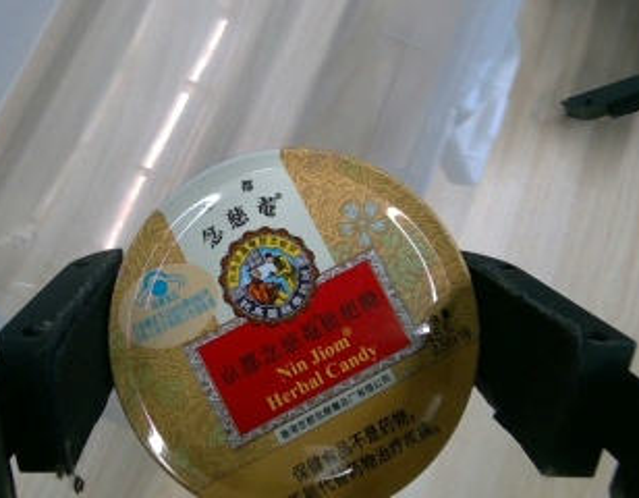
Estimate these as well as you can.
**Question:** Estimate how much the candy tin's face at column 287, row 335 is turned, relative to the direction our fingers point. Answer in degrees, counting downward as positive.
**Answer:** -22

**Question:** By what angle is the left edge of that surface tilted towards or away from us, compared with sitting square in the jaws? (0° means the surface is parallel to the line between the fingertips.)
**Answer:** Towards by 1°

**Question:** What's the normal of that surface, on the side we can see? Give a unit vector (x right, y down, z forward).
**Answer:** [0.18, -0.08, -0.98]

